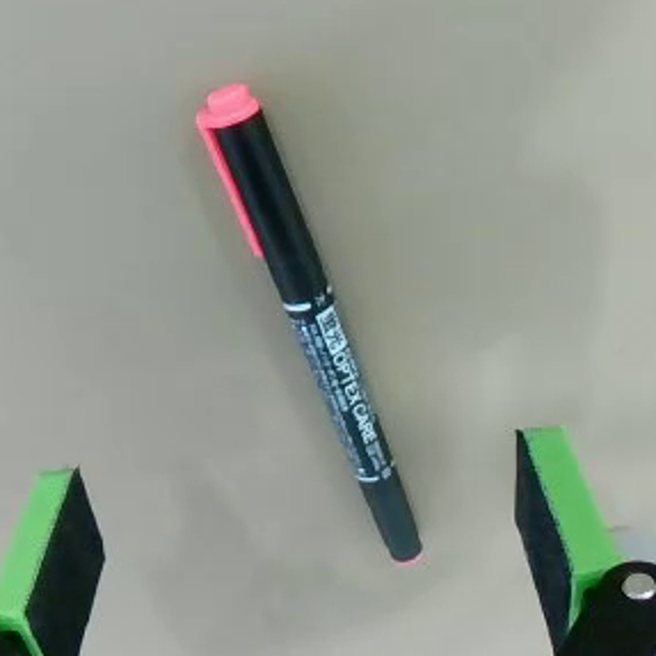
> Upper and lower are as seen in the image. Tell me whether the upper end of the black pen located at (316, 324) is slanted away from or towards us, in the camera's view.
towards
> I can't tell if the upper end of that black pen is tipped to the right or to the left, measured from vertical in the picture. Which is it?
left
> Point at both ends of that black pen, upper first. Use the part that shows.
(216, 90) and (416, 558)
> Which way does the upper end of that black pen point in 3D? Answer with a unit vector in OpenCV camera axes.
x=-0.33, y=-0.79, z=-0.51
